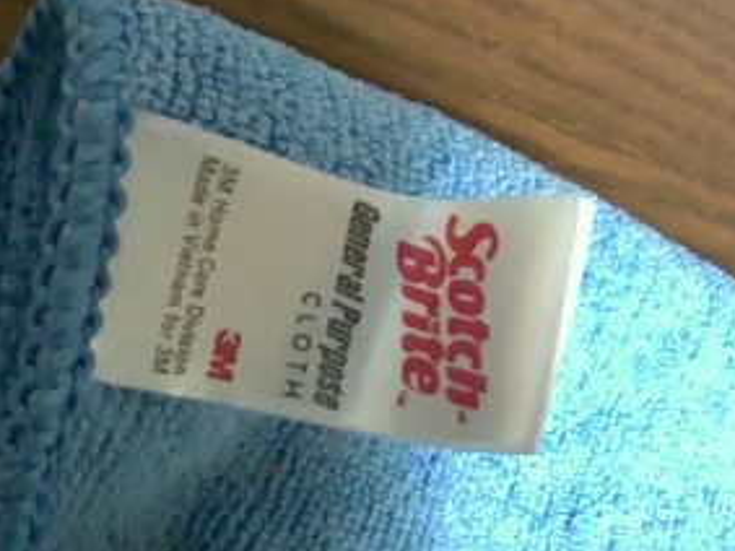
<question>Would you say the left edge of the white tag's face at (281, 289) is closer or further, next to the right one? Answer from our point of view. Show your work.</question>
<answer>Normal (right, down, forward): [0.57, 0.05, -0.82]
Result: closer</answer>
